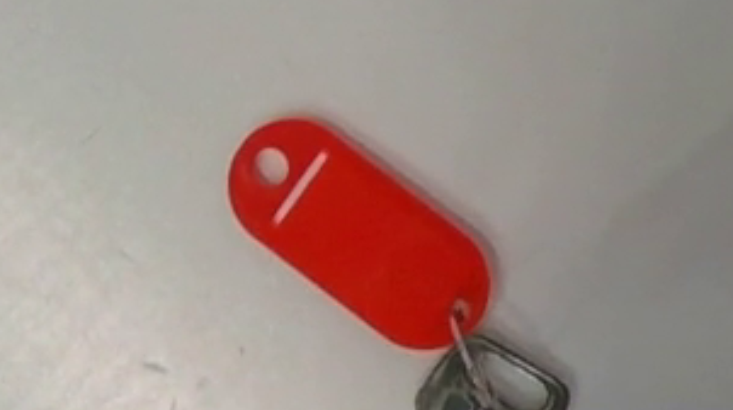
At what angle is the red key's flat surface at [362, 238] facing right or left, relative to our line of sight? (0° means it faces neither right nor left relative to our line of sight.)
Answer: 8° left
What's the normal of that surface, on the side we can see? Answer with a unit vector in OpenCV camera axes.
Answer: [-0.13, 0.03, -0.99]
